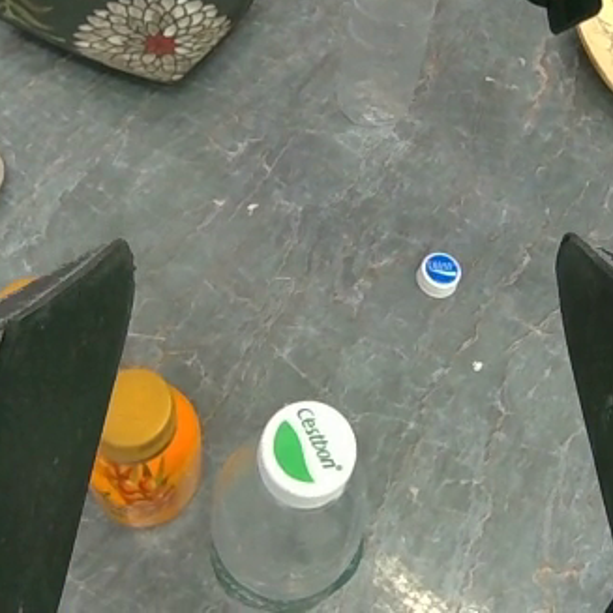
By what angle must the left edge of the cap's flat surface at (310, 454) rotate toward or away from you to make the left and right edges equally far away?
turn it 6 degrees away from me
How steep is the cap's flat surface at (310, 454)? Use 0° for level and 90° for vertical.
1 degree
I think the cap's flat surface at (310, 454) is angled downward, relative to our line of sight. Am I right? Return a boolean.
false
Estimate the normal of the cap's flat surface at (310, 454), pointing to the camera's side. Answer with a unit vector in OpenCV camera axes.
(0.09, -0.43, -0.90)
